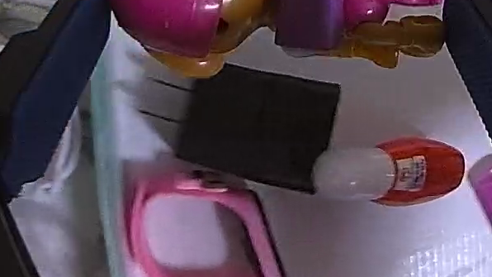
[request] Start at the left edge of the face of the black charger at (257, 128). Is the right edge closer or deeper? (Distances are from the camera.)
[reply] deeper
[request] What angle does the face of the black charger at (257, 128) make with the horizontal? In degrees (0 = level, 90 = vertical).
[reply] 6°
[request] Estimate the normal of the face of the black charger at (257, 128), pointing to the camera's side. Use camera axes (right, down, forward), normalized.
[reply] x=0.12, y=0.06, z=-0.99
